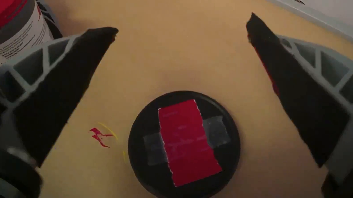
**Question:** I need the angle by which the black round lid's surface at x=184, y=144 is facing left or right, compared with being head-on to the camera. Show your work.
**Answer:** Normal (right, down, forward): (-0.05, -0.44, -0.90)
Result: left by 1°

